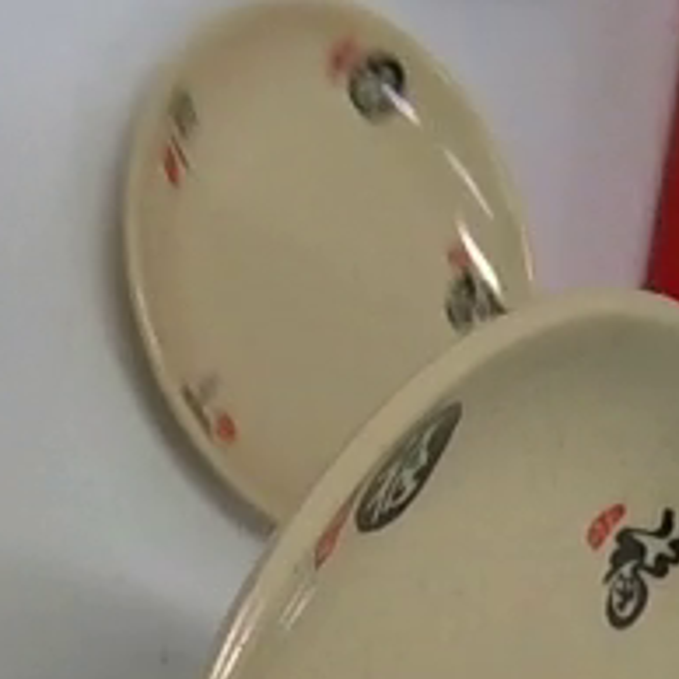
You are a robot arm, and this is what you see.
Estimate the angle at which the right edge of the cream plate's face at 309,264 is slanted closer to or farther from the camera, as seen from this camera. 42° farther
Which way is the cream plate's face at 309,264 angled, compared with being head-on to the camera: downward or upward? up
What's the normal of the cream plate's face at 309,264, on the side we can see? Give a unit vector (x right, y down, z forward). x=0.66, y=-0.22, z=-0.72
